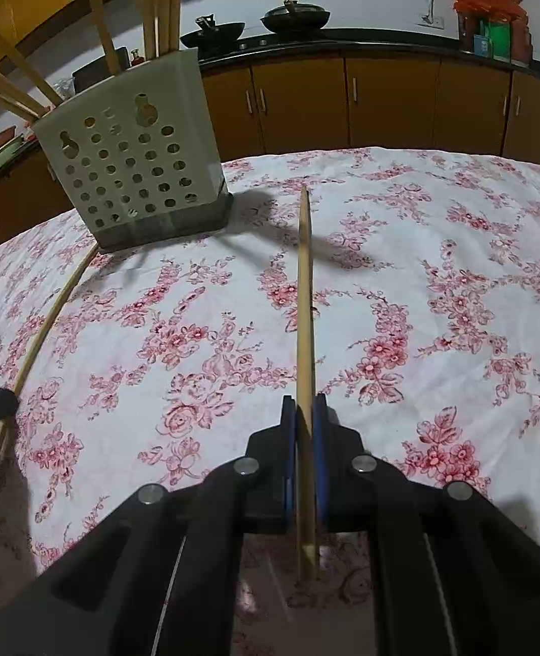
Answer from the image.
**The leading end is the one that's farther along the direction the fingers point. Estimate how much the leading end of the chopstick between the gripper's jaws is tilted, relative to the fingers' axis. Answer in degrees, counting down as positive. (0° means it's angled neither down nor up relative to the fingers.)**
-34

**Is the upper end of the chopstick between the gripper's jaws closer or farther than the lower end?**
Farther

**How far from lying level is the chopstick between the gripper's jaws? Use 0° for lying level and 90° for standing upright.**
3°

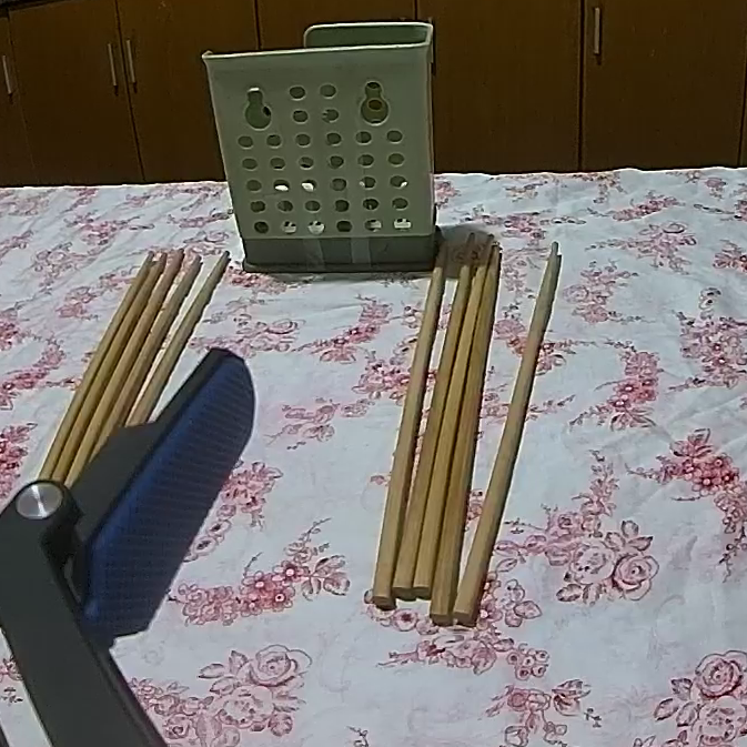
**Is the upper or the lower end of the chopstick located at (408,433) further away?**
Upper

